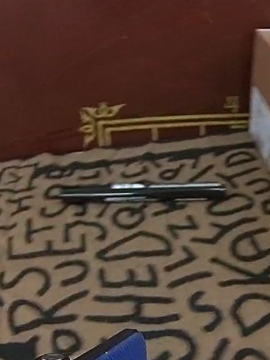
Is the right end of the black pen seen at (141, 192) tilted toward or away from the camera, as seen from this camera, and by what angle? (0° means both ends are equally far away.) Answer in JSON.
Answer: {"direction": "toward", "degrees": 7}
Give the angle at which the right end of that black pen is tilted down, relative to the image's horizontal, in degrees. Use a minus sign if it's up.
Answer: -2
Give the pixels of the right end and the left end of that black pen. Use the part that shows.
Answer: (226, 190) and (57, 195)
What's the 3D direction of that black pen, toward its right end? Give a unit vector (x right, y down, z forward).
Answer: [0.99, -0.02, -0.14]
